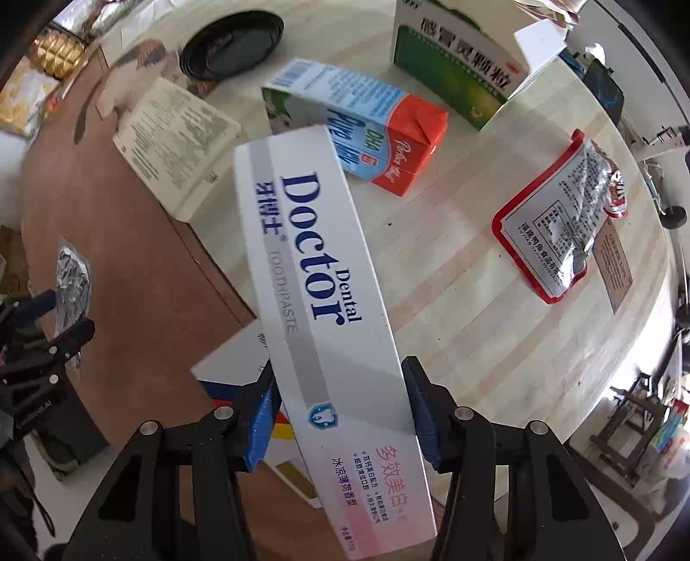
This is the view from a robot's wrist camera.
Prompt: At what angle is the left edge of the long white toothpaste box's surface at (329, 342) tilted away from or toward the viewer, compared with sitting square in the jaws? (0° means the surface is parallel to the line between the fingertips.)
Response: Toward the viewer by 1°.

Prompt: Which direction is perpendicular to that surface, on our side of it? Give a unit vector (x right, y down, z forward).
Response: (0.04, -0.17, -0.98)

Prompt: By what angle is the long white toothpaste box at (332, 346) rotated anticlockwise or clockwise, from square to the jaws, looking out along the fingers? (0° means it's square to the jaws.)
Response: Anticlockwise by 17°.

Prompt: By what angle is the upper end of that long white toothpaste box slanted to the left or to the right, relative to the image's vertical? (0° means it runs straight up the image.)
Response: To the left by 16°.

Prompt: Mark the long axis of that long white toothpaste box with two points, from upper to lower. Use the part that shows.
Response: (279, 133) and (395, 551)

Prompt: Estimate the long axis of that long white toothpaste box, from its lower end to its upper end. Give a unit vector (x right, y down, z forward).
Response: (-0.27, -0.95, 0.16)

